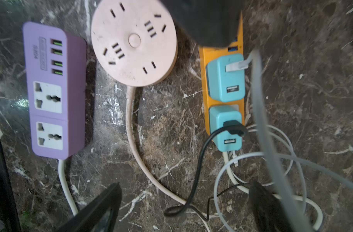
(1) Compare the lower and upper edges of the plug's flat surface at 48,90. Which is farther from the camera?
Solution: Lower
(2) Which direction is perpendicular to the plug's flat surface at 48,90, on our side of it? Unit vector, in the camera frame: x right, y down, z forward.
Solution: [-0.03, 0.24, -0.97]
